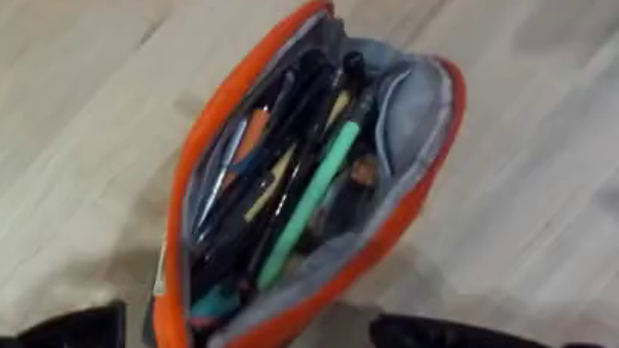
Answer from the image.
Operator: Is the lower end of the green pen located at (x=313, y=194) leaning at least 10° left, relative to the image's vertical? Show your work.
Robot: Ends: lower (x=260, y=289); upper (x=373, y=90)
Result: yes
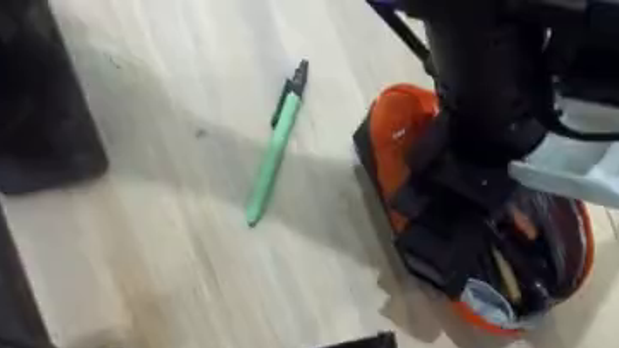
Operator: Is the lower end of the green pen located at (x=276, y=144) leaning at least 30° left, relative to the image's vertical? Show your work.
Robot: Ends: lower (x=251, y=227); upper (x=303, y=59)
Result: no
